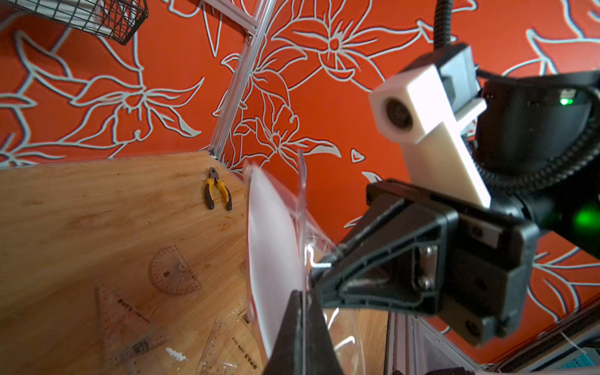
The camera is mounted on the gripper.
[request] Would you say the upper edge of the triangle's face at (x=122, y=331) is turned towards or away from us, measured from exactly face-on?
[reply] away
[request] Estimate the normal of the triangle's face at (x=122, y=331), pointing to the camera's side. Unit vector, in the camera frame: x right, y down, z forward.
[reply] [0.46, -0.79, -0.41]
